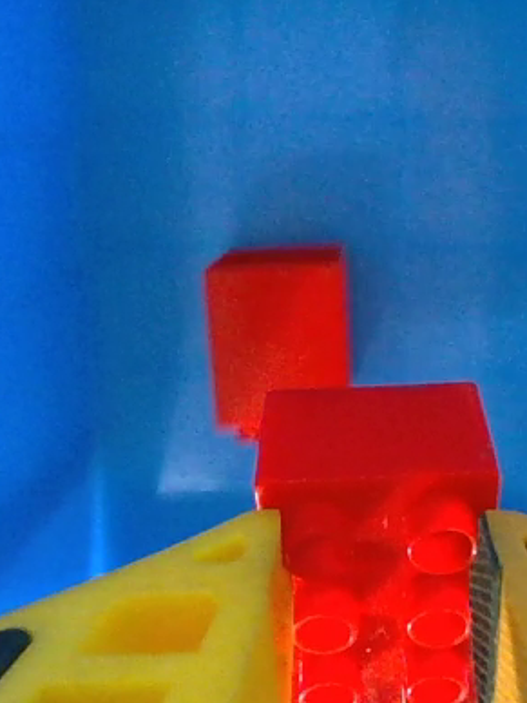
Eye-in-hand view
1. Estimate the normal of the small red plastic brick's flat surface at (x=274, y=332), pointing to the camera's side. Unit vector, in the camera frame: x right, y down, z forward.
[-0.05, 0.20, -0.98]
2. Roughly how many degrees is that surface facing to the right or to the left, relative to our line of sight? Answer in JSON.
{"direction": "left", "degrees": 2}
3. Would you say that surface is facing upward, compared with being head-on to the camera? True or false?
False
